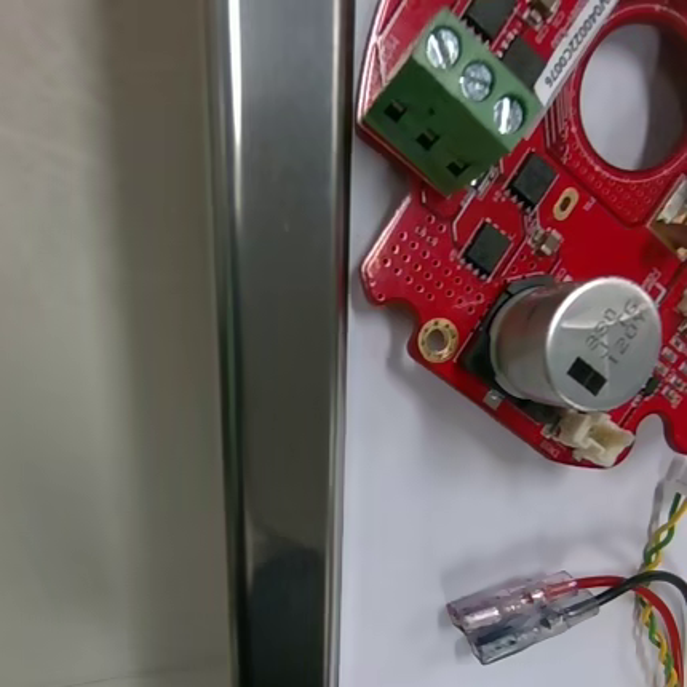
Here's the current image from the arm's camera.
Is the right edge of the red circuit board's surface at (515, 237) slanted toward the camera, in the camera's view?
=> no
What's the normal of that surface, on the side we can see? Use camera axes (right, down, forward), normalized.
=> x=0.32, y=0.08, z=-0.95
